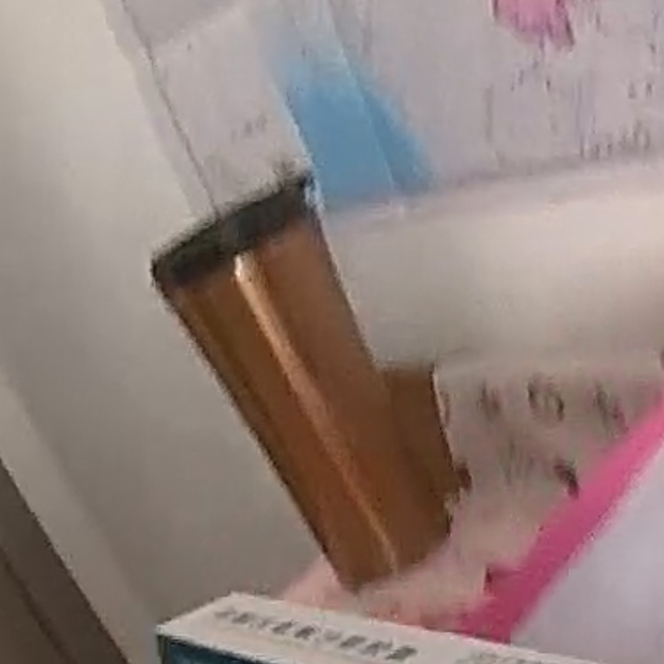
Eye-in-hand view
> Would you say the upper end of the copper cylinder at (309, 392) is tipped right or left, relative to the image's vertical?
left
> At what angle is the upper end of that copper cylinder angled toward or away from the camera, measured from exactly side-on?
20° toward
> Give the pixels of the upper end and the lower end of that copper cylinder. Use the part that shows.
(219, 212) and (405, 571)
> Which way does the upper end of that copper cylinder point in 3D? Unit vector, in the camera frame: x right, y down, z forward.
x=-0.43, y=-0.85, z=-0.29
